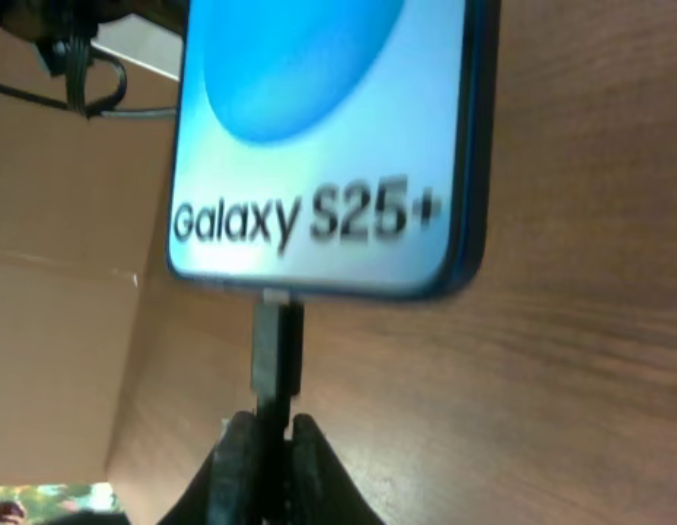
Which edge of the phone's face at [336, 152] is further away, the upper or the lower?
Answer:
the upper edge
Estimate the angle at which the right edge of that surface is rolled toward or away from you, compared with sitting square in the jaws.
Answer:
38° toward me
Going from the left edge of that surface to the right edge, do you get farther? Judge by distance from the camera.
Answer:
nope
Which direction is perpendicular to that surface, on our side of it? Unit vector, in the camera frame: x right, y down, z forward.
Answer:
(-0.51, -0.13, -0.85)
